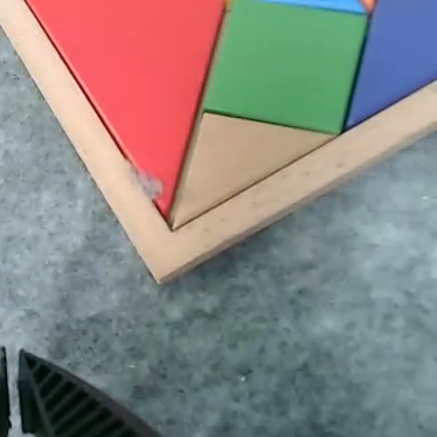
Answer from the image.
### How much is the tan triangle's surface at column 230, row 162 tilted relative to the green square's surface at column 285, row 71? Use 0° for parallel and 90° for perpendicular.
1°

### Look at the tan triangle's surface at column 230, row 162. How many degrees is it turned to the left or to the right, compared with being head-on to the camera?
5° right

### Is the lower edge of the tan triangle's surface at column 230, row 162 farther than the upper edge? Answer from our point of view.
no

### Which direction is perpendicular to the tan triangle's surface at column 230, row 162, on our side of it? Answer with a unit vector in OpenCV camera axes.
[0.06, -0.30, -0.95]

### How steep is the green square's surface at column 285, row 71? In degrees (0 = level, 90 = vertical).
2°

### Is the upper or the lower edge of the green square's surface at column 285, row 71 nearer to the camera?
lower

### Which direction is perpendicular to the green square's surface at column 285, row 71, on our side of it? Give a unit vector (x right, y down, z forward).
[0.07, -0.31, -0.95]

